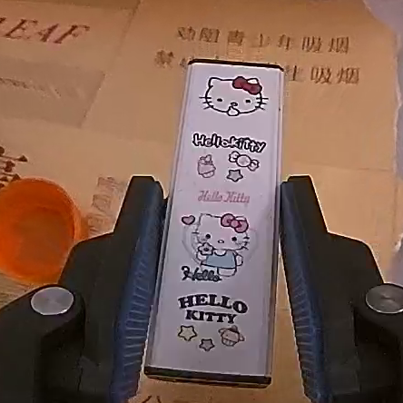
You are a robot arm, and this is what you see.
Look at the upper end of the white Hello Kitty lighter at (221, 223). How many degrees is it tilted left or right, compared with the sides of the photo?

right by 4°

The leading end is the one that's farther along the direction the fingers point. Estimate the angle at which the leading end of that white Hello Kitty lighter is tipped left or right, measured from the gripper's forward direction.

right by 5°

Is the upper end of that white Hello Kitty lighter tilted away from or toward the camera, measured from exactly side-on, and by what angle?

away by 24°

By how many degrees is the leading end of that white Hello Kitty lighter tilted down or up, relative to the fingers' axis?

up by 36°

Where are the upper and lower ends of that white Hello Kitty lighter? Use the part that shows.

(233, 60) and (209, 385)

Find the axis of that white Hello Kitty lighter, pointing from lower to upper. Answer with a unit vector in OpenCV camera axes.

[0.09, -0.91, 0.40]

